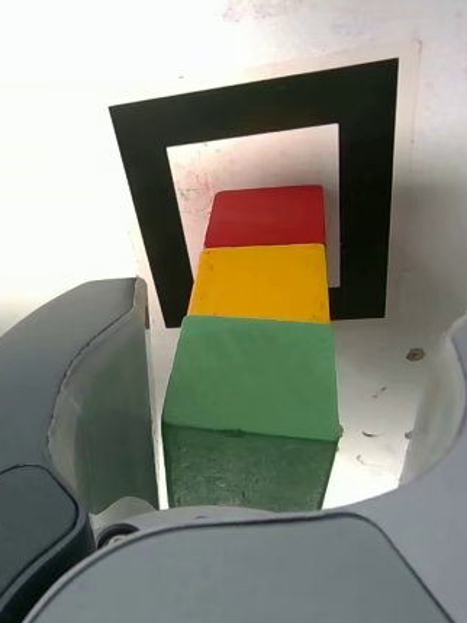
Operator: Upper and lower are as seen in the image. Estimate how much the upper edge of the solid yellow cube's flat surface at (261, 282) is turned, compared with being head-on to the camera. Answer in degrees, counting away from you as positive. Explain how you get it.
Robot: Normal (right, down, forward): x=-0.06, y=-0.77, z=-0.63
Result: 54
